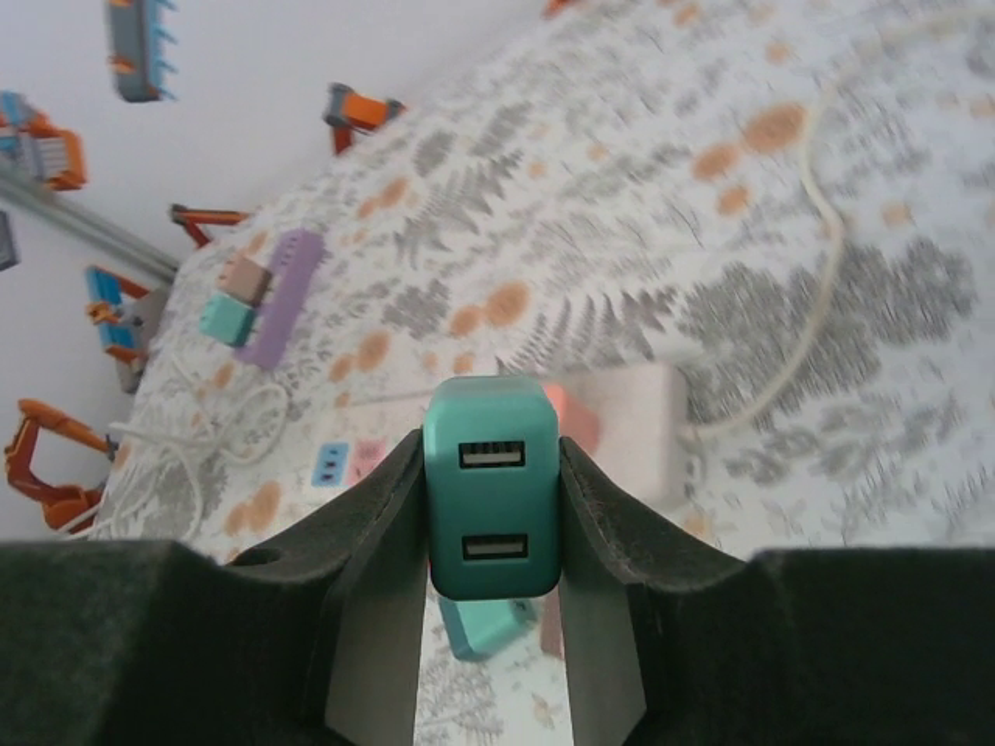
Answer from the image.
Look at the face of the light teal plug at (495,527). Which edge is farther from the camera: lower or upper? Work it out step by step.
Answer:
Normal (right, down, forward): [-0.01, 0.12, -0.99]
Result: The lower edge
